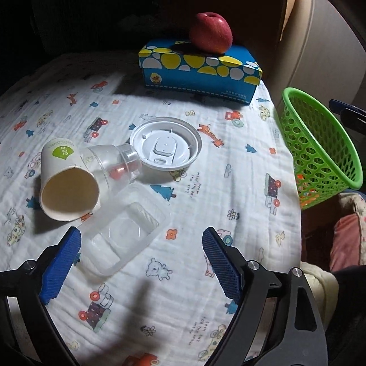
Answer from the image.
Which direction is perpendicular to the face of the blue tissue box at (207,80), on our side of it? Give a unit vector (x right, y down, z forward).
(-0.17, 0.93, -0.33)
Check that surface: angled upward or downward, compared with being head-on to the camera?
down
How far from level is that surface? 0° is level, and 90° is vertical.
80°
